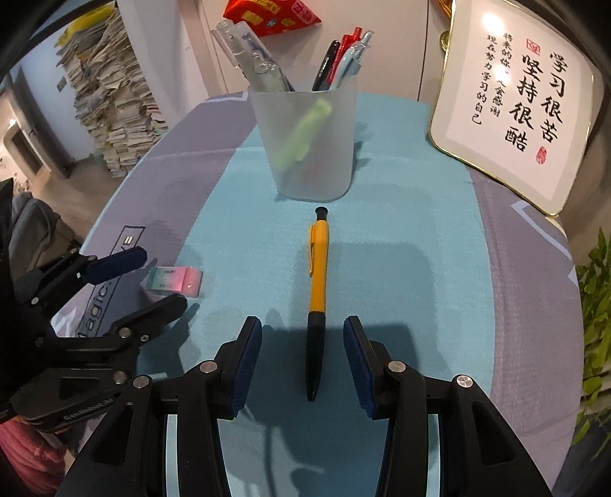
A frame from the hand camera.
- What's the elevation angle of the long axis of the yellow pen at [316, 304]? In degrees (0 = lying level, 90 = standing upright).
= 0°
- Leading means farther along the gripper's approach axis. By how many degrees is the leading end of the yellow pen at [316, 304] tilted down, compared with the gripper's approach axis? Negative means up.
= -47
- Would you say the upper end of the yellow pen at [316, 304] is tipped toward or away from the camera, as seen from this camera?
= away
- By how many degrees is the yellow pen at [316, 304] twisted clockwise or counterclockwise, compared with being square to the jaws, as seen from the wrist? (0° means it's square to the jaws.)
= clockwise by 4°
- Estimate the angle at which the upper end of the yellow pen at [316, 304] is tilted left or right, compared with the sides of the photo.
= right by 2°
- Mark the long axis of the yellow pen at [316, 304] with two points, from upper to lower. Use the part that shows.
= [319, 206] and [312, 401]
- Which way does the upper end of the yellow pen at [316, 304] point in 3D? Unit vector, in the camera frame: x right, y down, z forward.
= (0.05, -0.85, 0.52)
